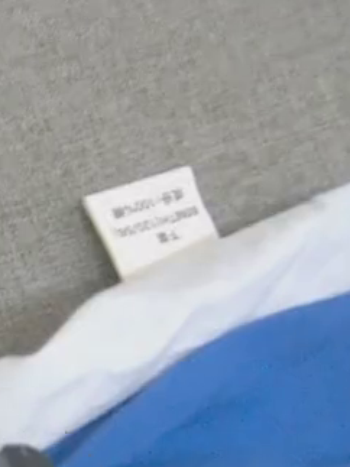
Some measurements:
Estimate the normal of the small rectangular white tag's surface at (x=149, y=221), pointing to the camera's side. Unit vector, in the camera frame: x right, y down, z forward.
[0.49, -0.22, -0.85]
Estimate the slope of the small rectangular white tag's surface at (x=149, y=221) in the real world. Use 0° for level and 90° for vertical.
2 deg.
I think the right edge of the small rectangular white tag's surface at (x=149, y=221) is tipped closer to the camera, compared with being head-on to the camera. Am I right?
No.
